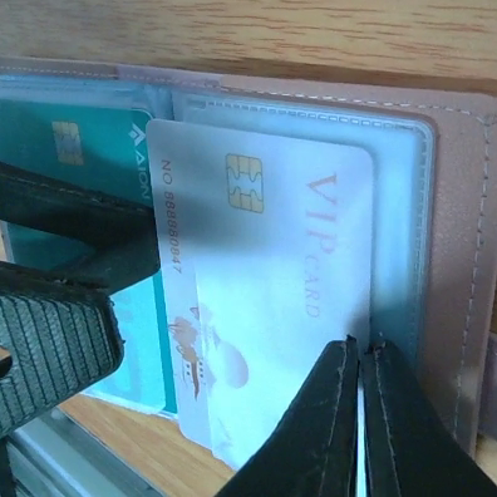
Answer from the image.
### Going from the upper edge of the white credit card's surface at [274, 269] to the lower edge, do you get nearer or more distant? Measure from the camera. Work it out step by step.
Normal (right, down, forward): [-0.65, 0.33, -0.68]
Result: More distant.

